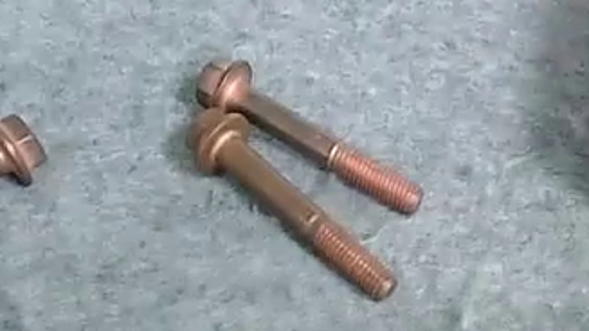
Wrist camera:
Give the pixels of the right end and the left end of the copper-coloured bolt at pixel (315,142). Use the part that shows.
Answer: (417,208) and (202,71)
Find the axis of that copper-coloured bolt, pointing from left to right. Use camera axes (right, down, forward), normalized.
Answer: (0.82, 0.49, -0.29)
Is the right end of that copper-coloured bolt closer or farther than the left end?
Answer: Closer.
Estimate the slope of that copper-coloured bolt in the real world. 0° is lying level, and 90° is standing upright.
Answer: 5°.
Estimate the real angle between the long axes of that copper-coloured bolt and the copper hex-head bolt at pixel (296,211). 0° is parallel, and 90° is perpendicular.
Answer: 11°.
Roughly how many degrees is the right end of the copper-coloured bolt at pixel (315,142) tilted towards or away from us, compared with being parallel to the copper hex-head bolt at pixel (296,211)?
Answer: Away from us by 8°.
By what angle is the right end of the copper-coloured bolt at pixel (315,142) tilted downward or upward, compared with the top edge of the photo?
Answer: Downward by 32°.
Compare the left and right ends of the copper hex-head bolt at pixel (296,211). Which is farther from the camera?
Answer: The left end.
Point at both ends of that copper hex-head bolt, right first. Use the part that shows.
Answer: (389,294) and (194,121)
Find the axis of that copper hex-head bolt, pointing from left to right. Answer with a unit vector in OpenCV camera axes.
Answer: (0.70, 0.59, -0.41)
